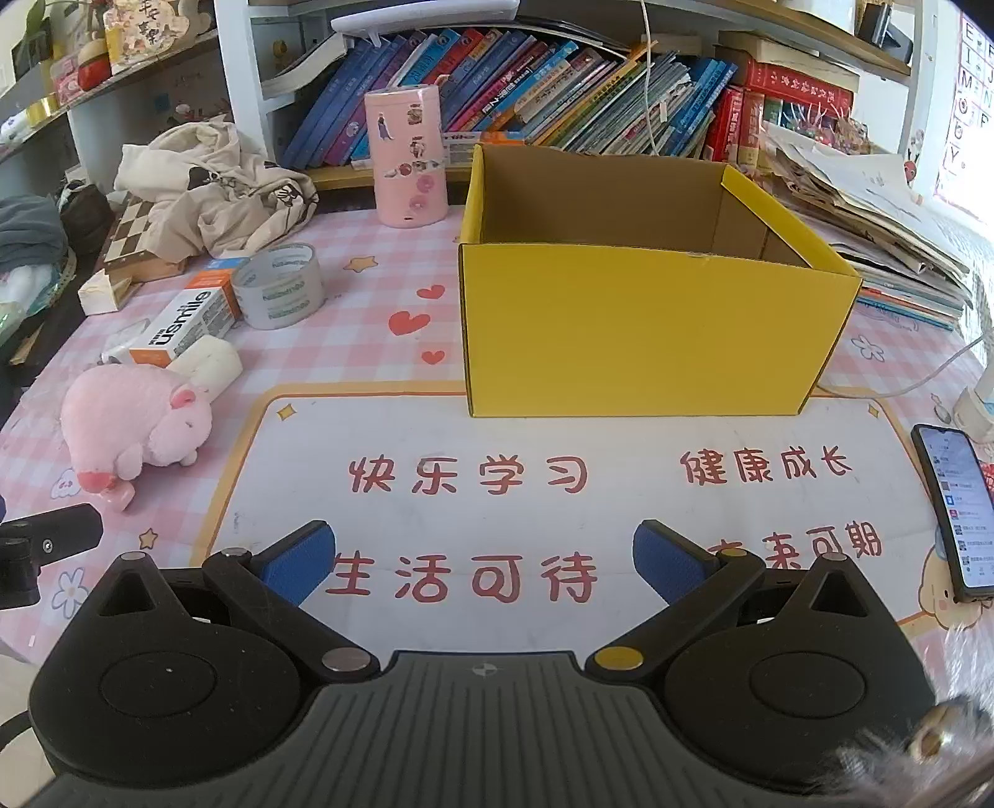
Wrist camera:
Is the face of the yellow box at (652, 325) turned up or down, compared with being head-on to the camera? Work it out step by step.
Normal (right, down, forward): x=0.00, y=0.72, z=-0.70
Result: down

